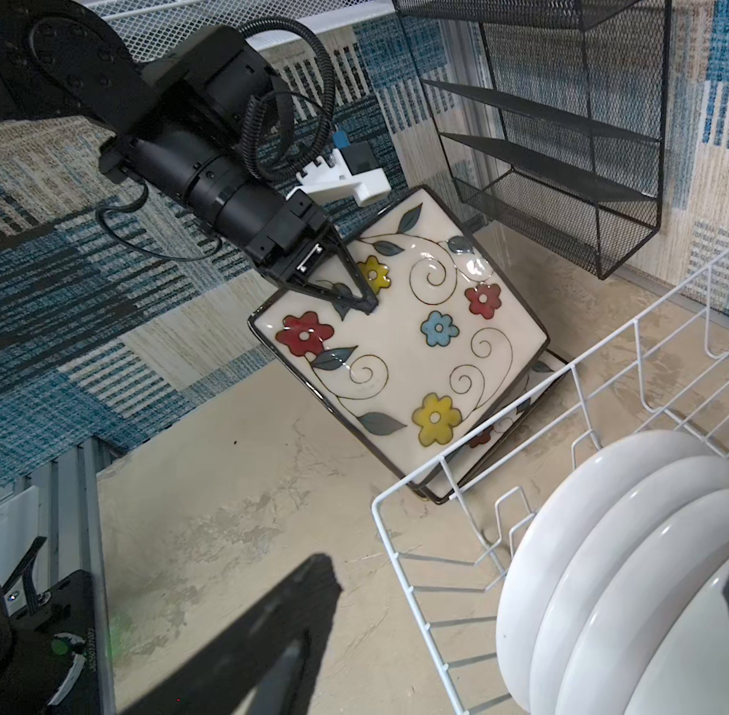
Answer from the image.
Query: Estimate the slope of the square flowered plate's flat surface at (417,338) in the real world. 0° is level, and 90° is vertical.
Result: 50 degrees.
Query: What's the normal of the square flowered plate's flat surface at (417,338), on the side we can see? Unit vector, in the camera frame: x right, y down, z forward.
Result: x=0.03, y=-0.06, z=-1.00
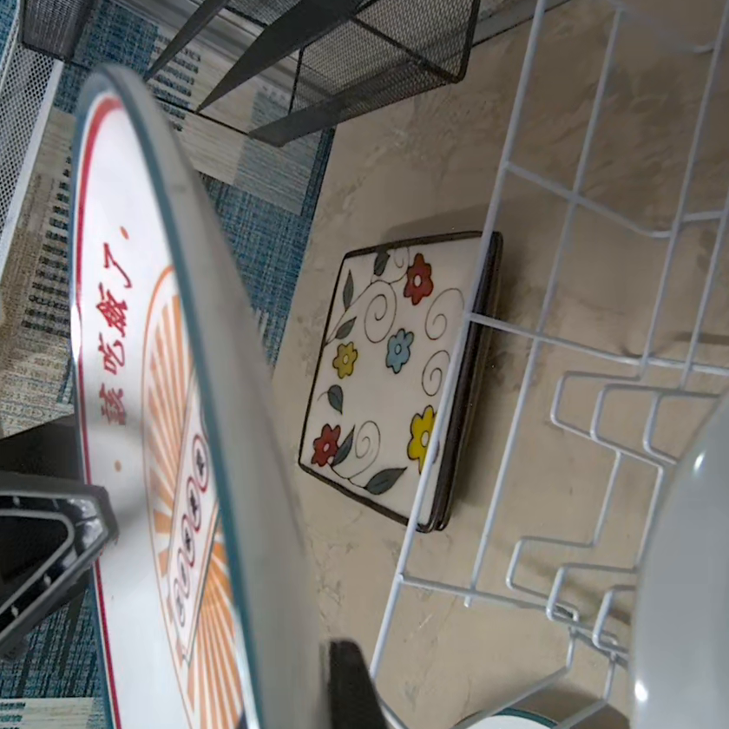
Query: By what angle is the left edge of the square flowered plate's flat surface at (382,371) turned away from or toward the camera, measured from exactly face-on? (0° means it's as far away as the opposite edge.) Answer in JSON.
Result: {"direction": "away", "degrees": 53}
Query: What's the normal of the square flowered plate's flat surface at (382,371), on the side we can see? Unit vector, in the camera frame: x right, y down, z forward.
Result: x=-0.80, y=-0.21, z=-0.57
